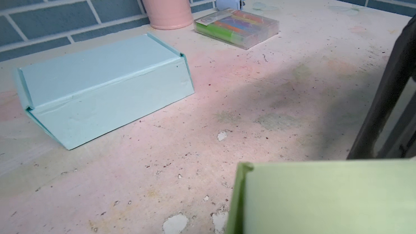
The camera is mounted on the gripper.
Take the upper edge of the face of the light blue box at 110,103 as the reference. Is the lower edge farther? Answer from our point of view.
yes

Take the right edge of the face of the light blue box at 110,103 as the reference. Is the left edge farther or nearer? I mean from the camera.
nearer

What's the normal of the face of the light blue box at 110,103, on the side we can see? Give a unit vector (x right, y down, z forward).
x=0.50, y=0.31, z=-0.81

